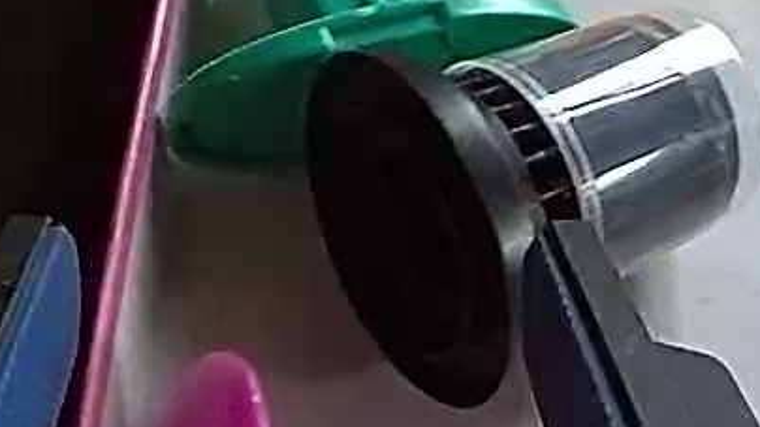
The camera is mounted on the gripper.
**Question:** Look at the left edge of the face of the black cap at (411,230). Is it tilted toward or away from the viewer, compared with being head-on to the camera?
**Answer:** Away from the viewer

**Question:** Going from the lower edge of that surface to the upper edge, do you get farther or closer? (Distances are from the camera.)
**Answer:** Closer

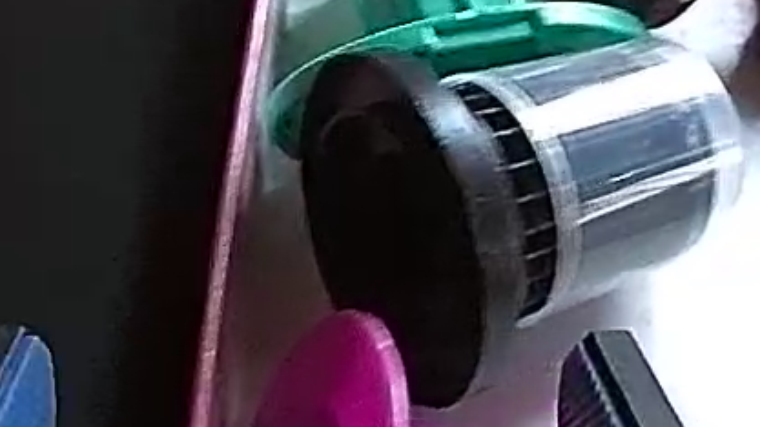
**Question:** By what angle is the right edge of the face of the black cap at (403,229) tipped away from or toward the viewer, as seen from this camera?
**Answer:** Toward the viewer by 58°

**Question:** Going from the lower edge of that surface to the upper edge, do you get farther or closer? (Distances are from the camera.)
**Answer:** Closer

